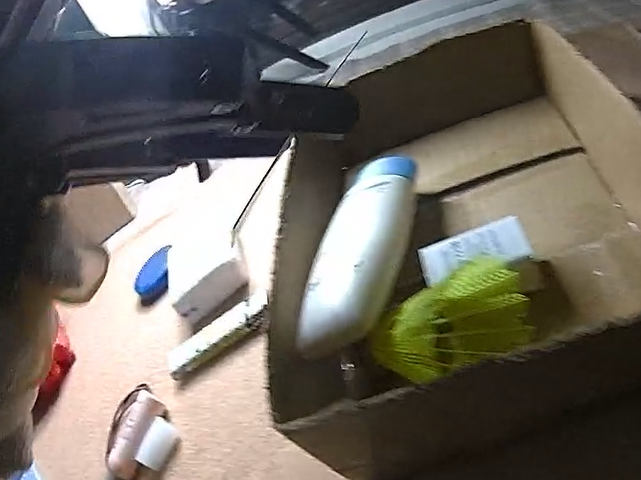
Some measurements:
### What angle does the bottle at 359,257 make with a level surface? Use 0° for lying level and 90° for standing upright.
6 deg

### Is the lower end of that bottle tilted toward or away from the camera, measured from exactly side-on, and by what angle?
Toward by 49 deg

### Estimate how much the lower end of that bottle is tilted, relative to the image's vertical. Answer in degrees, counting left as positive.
19

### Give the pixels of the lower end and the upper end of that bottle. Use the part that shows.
325,363 and 398,153

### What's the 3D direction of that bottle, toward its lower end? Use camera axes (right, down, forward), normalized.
[-0.27, 0.63, -0.72]

